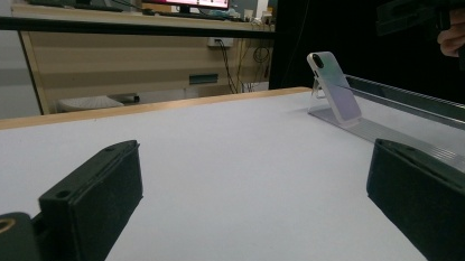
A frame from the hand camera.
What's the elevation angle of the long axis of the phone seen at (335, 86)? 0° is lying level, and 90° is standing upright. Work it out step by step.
Ends: upper (318, 48); lower (352, 123)
Axis, lower to upper (right, down, forward): x=-0.22, y=-0.90, z=0.37
Up: x=0.09, y=-0.90, z=-0.43
Result: 39 deg
